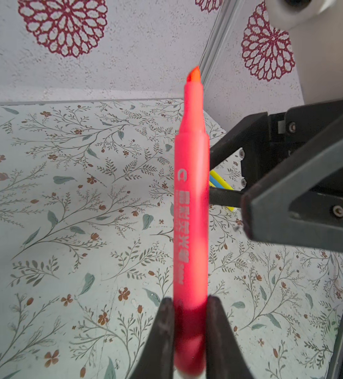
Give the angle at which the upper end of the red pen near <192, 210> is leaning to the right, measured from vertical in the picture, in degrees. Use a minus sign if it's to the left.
1

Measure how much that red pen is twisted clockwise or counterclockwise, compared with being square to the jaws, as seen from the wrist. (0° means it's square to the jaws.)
CW by 1°

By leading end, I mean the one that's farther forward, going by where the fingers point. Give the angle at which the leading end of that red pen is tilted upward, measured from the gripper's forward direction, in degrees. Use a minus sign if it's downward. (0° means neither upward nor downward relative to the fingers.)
63

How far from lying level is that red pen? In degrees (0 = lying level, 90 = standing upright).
41°

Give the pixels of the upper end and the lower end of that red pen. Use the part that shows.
<193, 67> and <189, 376>

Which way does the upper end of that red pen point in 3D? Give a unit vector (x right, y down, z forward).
[0.01, -1.00, 0.00]

